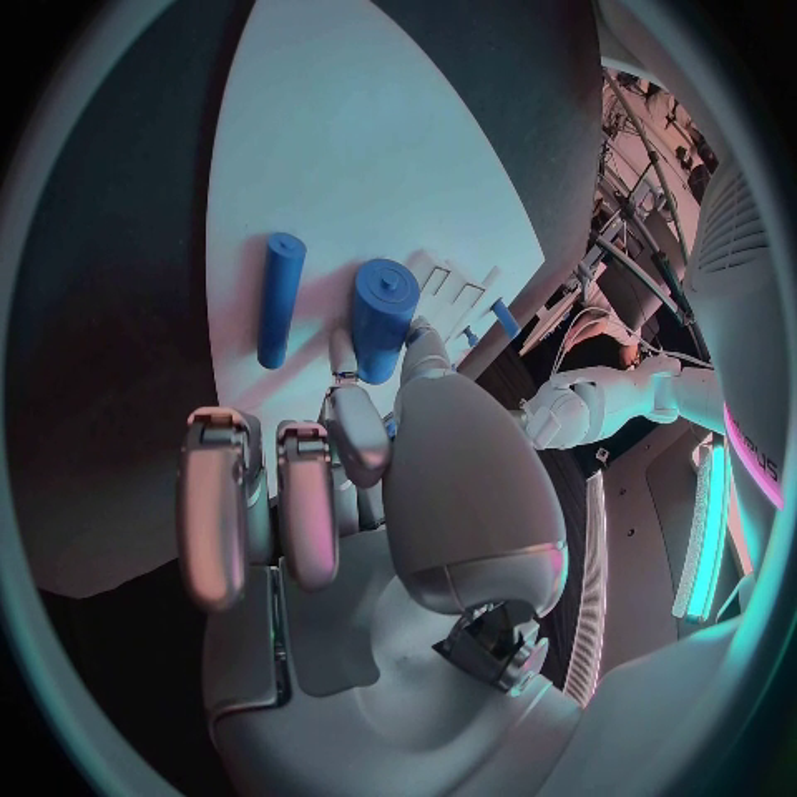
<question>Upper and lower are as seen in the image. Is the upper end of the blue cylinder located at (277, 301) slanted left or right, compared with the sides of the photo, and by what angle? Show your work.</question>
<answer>Ends: upper (290, 234); lower (269, 368)
Result: 9° right</answer>
